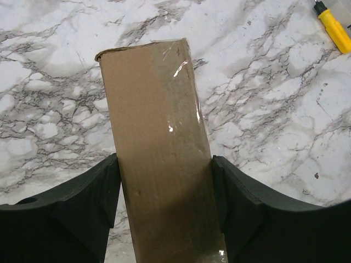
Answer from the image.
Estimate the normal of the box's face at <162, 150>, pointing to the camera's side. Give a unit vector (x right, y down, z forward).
x=0.07, y=-0.11, z=-0.99

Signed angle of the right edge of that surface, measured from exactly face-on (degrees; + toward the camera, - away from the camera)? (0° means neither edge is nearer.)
0

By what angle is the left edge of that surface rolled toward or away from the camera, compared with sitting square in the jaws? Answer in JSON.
{"direction": "toward", "degrees": 4}

